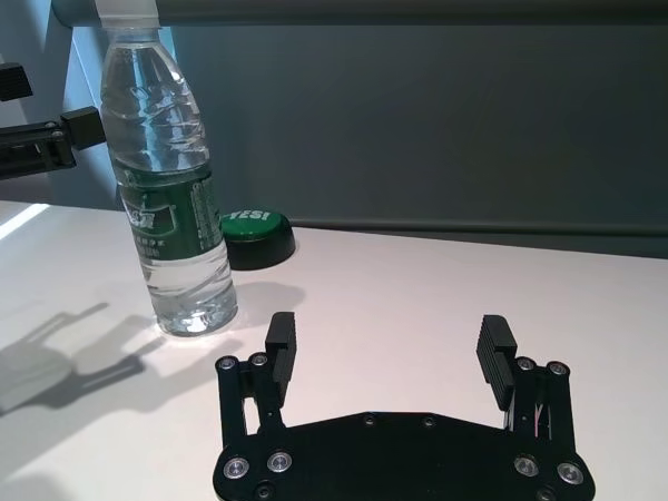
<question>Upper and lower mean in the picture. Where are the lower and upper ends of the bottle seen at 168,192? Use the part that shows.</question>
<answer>200,334 and 130,28</answer>
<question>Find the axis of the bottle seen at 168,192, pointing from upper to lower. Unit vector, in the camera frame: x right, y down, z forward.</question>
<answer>[0.05, 0.91, 0.41]</answer>
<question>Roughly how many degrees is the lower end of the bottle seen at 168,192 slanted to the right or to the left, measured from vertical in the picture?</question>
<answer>to the right by 13°</answer>
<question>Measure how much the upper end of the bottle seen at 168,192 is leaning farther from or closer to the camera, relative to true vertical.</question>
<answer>farther from the camera by 3°</answer>
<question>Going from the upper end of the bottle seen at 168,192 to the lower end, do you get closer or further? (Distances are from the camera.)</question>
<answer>further</answer>
